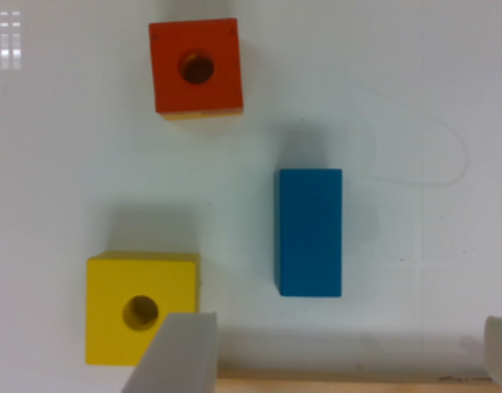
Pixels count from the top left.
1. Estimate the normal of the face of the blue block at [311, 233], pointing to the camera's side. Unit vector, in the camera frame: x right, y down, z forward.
x=0.00, y=0.05, z=-1.00
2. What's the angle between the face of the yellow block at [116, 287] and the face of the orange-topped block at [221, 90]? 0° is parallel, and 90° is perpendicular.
2°
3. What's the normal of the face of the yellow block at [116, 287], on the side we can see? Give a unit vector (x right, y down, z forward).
x=0.01, y=0.03, z=-1.00
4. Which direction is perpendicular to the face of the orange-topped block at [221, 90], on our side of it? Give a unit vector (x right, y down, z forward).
x=0.02, y=0.05, z=-1.00
